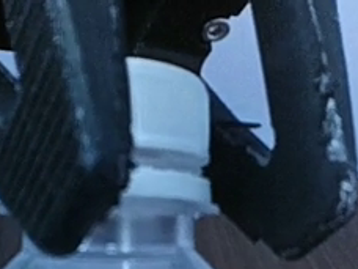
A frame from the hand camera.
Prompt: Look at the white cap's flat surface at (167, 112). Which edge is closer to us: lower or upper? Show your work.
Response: Normal (right, down, forward): (0.65, -0.34, -0.68)
Result: the lower edge

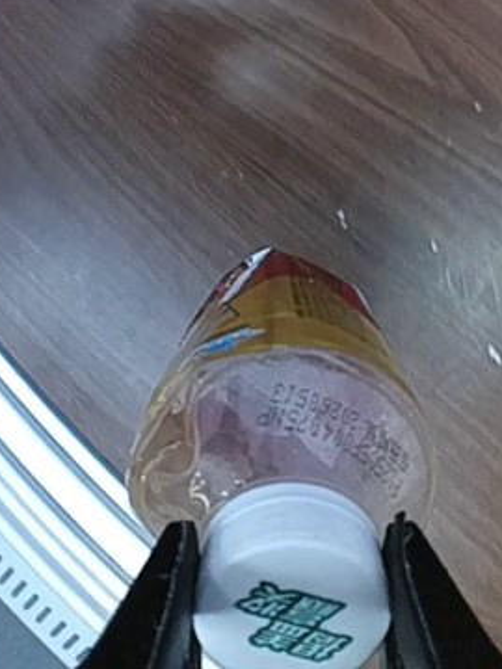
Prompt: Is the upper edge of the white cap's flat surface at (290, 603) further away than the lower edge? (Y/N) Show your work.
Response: Normal (right, down, forward): (-0.02, 0.14, -0.99)
Result: N

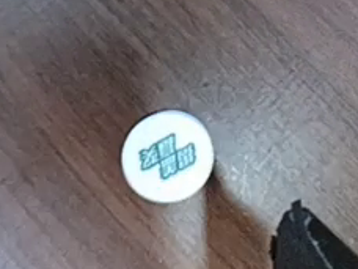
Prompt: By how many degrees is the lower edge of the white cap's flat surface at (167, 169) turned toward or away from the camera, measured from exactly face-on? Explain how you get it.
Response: Normal (right, down, forward): (0.07, -0.07, -1.00)
Result: 0 deg

